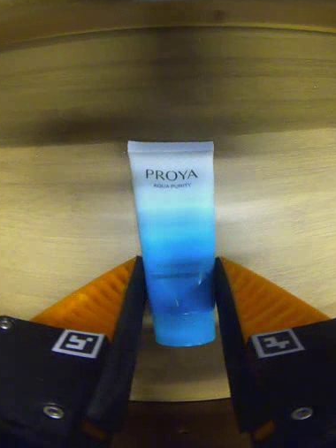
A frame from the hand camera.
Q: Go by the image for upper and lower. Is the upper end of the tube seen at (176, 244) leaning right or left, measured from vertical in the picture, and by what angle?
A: 5° left
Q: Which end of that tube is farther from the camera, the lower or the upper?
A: The lower end
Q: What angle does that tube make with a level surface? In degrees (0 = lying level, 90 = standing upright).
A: 6°
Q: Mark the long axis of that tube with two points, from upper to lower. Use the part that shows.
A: (168, 138) and (185, 347)
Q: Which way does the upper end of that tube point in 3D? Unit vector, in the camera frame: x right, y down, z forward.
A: x=-0.06, y=-0.99, z=-0.12
